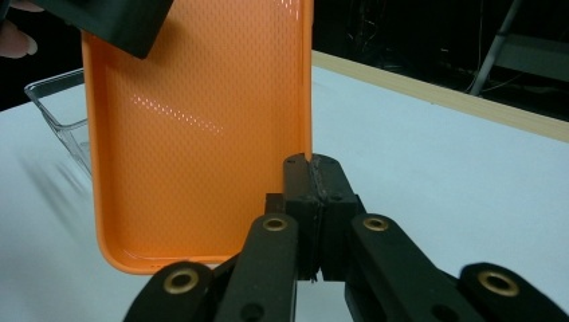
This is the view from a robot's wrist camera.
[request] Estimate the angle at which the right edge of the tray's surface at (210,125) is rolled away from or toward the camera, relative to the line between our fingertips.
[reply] Away by 4 deg
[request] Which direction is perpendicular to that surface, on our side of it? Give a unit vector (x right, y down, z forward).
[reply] [0.08, 0.12, -0.99]
